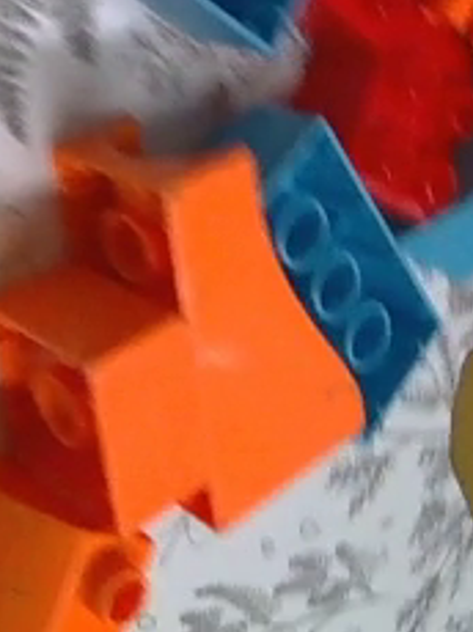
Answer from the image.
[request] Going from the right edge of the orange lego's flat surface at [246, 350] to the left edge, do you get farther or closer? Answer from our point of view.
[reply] closer
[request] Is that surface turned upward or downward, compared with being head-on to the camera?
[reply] downward
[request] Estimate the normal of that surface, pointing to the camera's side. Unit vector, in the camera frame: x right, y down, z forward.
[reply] [0.70, 0.30, -0.66]
